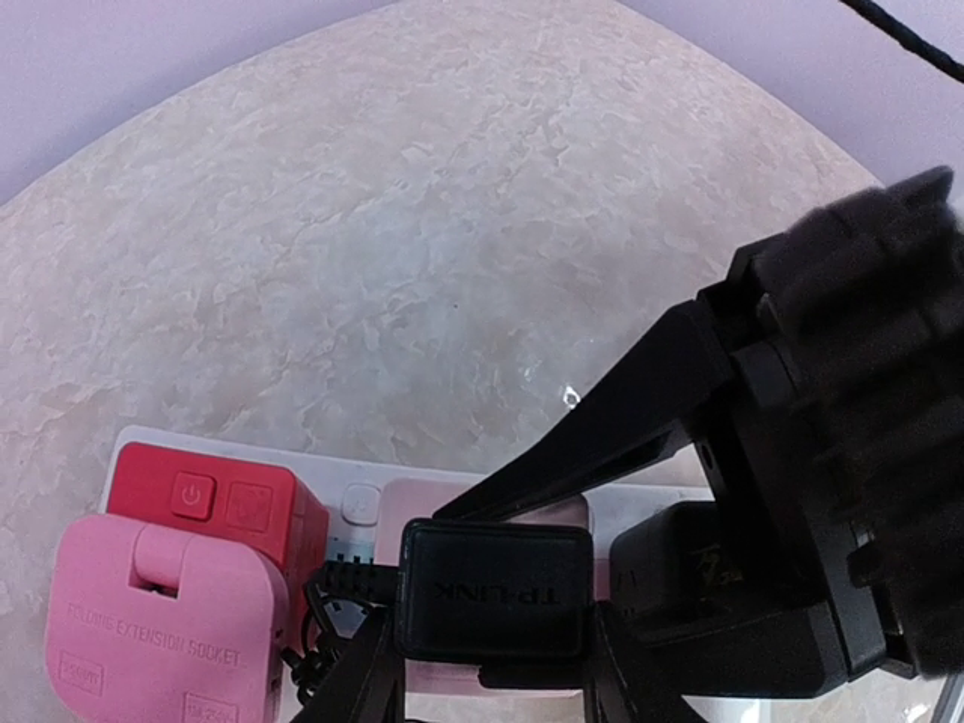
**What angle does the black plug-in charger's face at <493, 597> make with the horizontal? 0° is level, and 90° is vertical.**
8°

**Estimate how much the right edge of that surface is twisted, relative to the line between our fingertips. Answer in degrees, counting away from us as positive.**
2

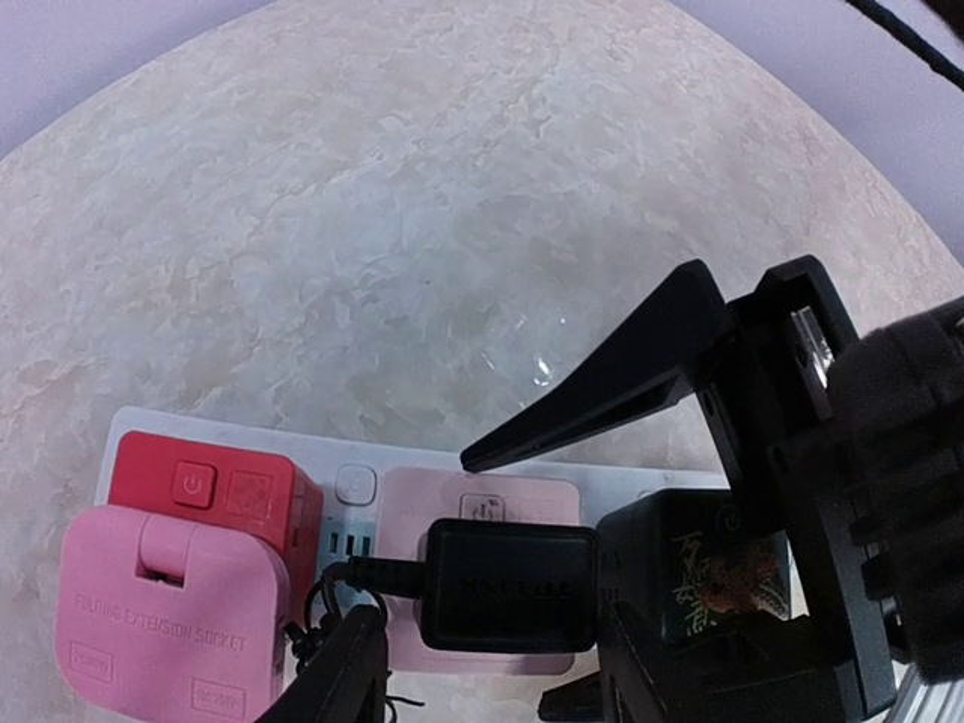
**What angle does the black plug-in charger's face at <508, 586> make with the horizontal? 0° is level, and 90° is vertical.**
2°

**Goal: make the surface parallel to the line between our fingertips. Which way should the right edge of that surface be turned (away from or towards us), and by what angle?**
Turn it towards us by 10°

